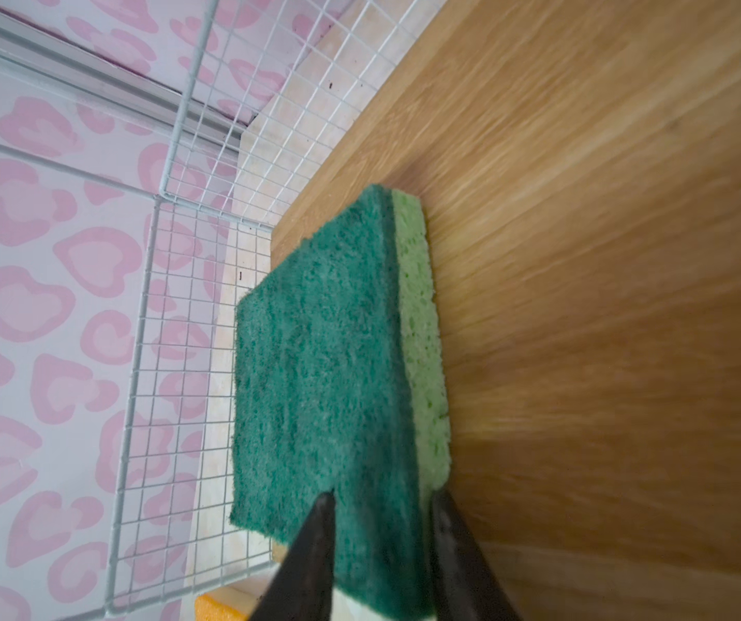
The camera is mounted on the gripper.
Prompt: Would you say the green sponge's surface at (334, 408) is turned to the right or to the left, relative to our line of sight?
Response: Left.

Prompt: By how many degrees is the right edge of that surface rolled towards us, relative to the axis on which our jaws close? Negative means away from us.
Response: 52

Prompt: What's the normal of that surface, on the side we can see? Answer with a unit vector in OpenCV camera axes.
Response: (-0.79, -0.13, -0.59)

